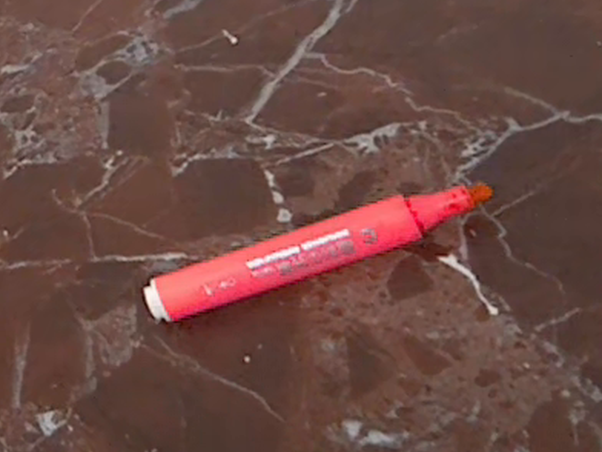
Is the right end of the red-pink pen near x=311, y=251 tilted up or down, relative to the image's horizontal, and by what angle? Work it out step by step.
Ends: right x=492, y=190; left x=147, y=306
Result: 19 degrees up
